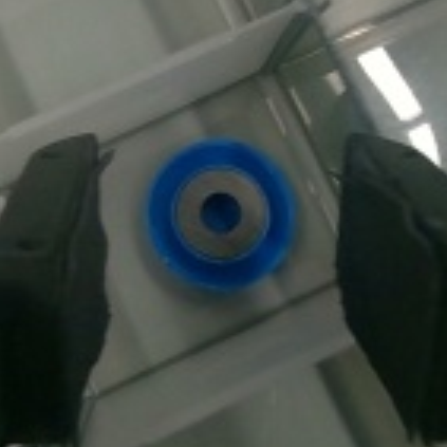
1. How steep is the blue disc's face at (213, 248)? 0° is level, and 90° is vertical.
5°
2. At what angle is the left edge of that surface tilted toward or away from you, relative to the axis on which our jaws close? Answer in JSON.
{"direction": "toward", "degrees": 3}
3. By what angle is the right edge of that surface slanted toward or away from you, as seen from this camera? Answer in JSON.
{"direction": "away", "degrees": 8}
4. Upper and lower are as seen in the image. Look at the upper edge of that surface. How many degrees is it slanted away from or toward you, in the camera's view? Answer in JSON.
{"direction": "toward", "degrees": 6}
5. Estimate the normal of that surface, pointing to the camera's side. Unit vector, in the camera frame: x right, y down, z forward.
x=0.15, y=0.06, z=-0.99
